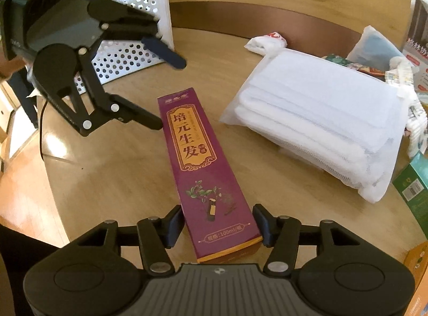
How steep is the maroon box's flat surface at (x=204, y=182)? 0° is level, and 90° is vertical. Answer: 5°
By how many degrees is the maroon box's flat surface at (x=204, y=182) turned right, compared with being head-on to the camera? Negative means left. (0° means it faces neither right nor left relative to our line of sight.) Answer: -8
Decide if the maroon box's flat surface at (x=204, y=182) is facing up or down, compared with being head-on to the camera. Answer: Up
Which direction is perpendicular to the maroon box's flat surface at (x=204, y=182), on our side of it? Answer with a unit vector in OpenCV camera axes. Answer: x=-0.09, y=-0.53, z=-0.85
